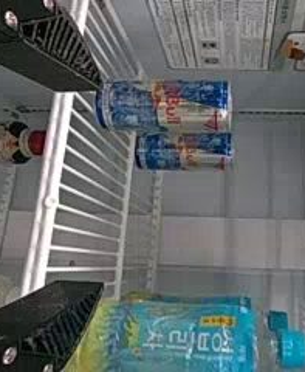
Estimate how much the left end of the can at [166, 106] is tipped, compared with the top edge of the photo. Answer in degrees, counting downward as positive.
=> -2
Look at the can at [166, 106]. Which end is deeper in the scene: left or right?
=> The left end.
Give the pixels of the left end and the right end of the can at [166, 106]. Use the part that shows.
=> [97, 103] and [230, 109]
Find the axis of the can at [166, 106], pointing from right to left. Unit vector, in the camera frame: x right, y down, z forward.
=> x=-0.96, y=-0.06, z=0.29
